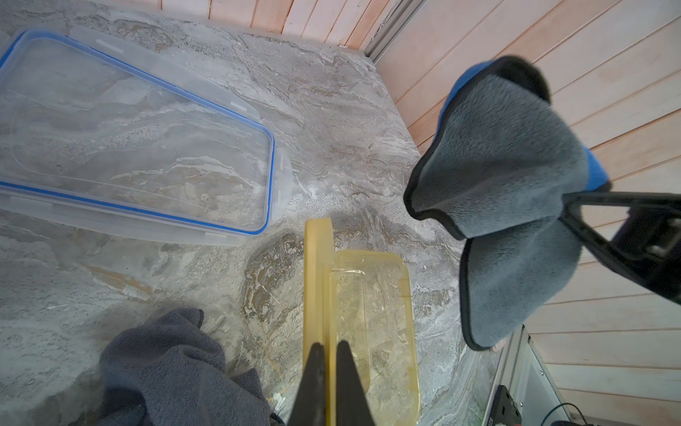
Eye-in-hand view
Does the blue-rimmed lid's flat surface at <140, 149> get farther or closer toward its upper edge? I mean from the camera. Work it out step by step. Normal (right, down, forward): x=0.59, y=-0.36, z=-0.72
Result: Farther
